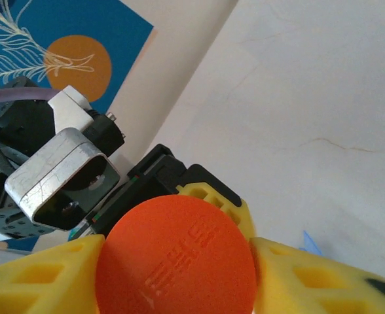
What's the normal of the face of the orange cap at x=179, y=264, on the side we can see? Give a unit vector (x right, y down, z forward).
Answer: [0.03, -0.47, -0.88]
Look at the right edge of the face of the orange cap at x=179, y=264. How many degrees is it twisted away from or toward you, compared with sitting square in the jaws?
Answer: Toward by 1 degree
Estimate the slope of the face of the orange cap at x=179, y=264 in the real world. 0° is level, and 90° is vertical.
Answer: 48 degrees
